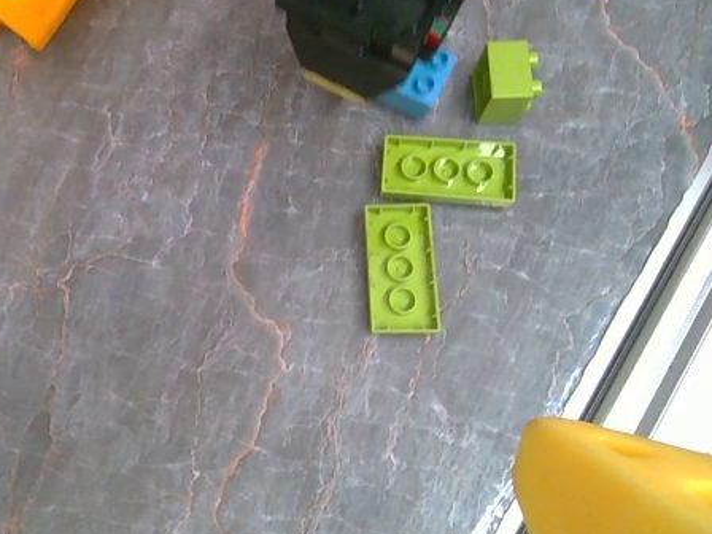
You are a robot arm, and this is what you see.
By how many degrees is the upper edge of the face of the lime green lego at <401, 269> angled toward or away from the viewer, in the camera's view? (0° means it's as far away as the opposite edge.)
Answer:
13 degrees away
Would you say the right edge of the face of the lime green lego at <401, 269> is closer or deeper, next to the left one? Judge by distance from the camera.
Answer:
Deeper
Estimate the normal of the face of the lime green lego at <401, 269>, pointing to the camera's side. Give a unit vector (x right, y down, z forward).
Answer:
x=0.08, y=-0.23, z=-0.97
